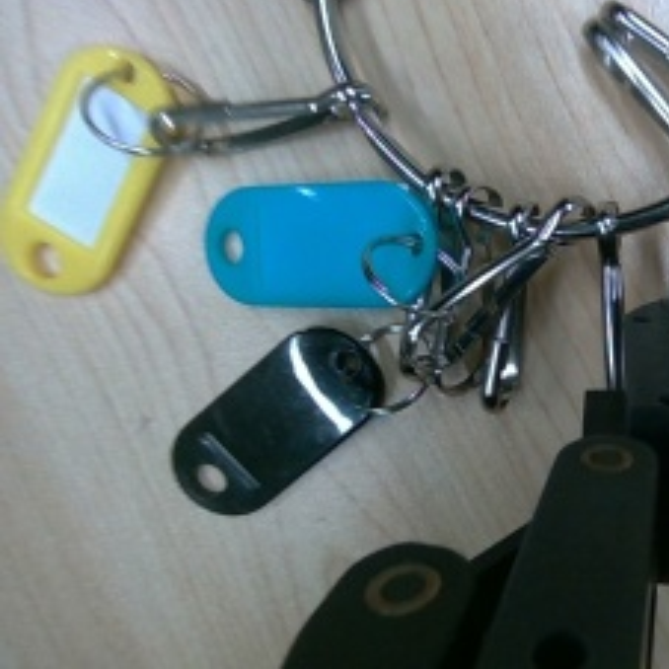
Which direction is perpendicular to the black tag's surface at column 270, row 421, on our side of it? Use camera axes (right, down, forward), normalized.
x=-0.39, y=0.21, z=-0.90
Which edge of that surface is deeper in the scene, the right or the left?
left
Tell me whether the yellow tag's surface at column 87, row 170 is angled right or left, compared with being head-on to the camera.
left
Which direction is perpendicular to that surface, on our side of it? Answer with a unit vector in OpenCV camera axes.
x=-0.39, y=0.17, z=-0.90
